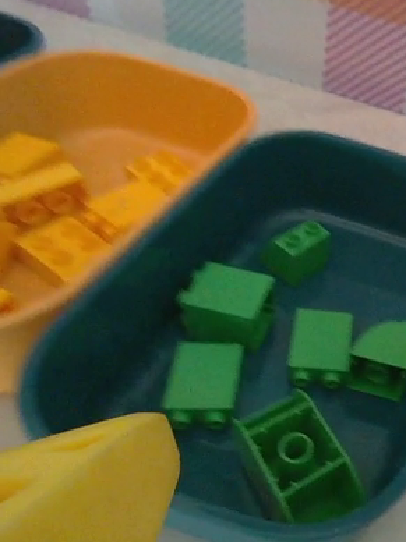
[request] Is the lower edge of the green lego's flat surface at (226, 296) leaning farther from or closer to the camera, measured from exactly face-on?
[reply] Closer to the camera.
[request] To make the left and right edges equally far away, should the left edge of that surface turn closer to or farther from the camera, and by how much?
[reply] Turn it 4 degrees closer to the camera.
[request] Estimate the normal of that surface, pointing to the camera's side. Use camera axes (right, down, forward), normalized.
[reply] x=-0.08, y=-0.68, z=-0.73
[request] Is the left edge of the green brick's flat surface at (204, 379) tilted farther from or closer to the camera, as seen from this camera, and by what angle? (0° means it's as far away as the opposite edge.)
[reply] 7 degrees farther from the camera.
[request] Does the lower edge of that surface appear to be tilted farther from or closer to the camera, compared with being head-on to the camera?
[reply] Closer to the camera.
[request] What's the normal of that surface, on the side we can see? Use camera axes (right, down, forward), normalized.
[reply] x=-0.08, y=-0.68, z=-0.73
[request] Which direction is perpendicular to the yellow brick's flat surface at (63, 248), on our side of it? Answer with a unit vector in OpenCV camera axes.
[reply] x=-0.09, y=-0.65, z=-0.76
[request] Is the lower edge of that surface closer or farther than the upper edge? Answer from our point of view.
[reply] Closer.
